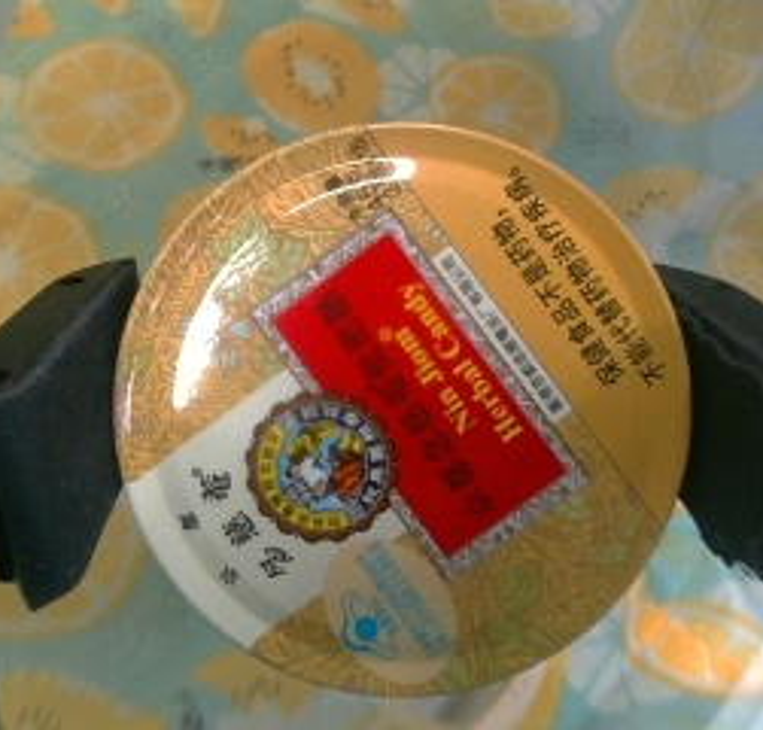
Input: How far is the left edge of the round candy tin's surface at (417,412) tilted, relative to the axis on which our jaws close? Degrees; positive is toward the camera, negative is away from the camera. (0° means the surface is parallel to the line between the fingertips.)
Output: -1
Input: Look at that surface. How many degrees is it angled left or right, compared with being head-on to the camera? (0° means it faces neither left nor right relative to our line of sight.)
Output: 6 degrees right
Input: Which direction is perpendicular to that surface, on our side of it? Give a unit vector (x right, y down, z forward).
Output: x=0.04, y=0.00, z=-1.00
